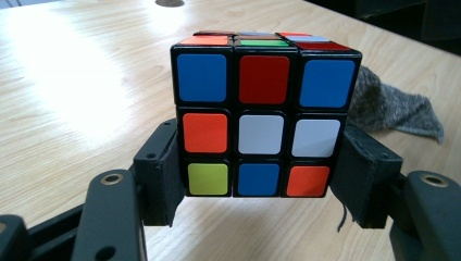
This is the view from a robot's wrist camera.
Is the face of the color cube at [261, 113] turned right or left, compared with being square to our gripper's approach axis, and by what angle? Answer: 0°
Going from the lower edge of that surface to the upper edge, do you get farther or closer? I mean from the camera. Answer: closer
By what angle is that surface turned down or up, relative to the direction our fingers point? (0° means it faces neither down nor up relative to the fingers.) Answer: down by 8°
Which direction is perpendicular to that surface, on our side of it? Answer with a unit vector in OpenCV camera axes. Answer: [-0.01, 0.43, -0.90]
